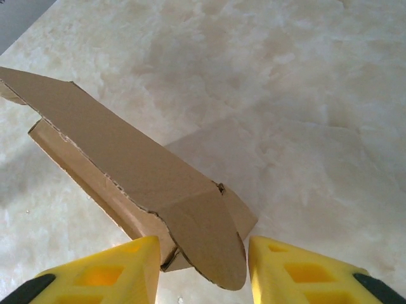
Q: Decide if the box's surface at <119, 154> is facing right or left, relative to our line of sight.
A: right
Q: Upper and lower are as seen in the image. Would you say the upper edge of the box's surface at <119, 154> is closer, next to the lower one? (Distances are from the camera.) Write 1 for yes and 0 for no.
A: 0
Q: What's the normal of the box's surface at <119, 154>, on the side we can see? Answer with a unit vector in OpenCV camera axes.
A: x=0.40, y=-0.87, z=-0.29
